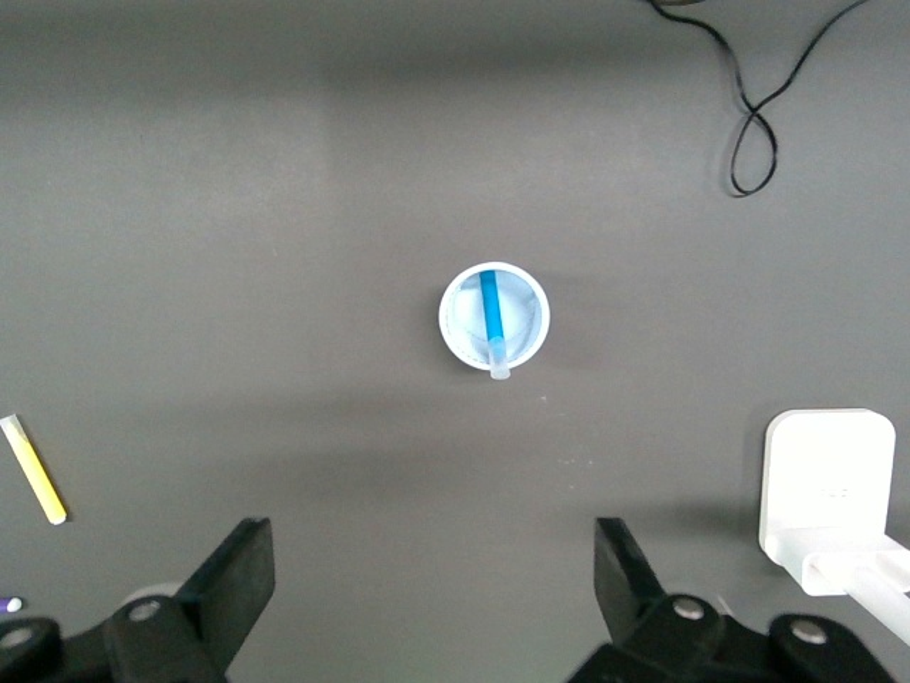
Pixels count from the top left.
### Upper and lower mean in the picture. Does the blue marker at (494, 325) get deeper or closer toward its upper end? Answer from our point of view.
Deeper

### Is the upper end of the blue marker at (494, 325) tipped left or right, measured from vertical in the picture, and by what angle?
Left by 7 degrees

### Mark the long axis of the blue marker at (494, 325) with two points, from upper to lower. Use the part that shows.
(487, 270) and (500, 379)

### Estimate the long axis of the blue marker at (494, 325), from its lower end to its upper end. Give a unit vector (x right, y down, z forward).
x=-0.07, y=-0.89, z=0.44

